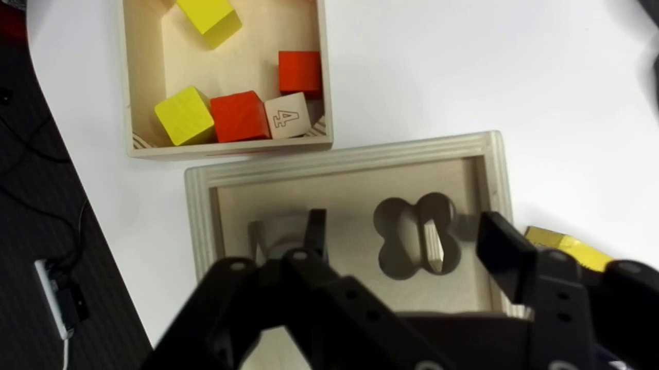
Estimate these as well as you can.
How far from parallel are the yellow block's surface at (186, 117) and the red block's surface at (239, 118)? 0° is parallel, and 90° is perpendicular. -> 1°
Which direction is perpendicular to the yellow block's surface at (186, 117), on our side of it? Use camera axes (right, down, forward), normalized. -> x=-0.01, y=0.04, z=-1.00
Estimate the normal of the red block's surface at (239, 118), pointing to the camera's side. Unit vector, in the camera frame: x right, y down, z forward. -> x=0.00, y=0.03, z=-1.00
